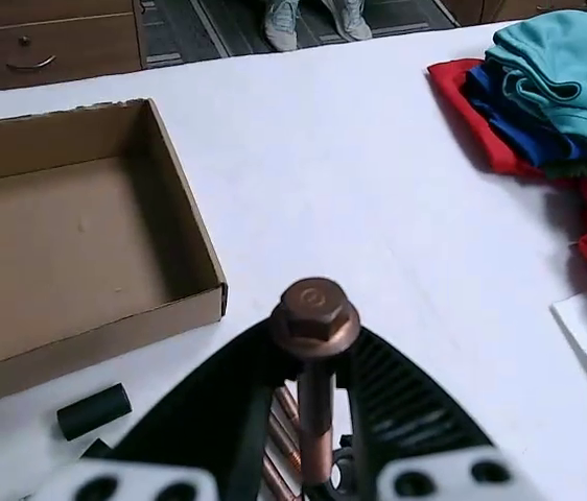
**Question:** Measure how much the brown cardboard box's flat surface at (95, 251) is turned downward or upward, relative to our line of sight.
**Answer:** upward by 29°

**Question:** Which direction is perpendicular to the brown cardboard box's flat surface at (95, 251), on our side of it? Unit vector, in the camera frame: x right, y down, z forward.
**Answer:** (0.14, -0.48, -0.87)

